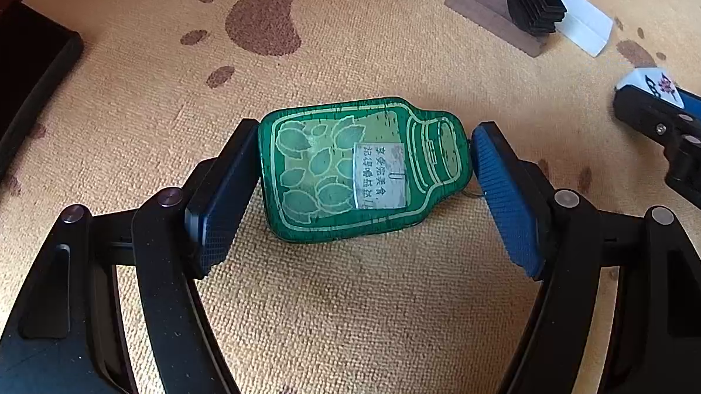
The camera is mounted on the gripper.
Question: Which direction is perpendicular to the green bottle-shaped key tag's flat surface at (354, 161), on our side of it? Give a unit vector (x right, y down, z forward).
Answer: (0.06, -0.06, -1.00)

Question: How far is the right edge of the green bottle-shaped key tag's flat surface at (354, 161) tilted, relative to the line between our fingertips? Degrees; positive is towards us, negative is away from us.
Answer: -5

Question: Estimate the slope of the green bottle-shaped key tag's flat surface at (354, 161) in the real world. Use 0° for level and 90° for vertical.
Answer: 13°

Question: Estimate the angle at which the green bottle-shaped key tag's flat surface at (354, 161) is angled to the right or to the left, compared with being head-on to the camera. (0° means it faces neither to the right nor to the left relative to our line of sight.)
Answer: to the right by 4°

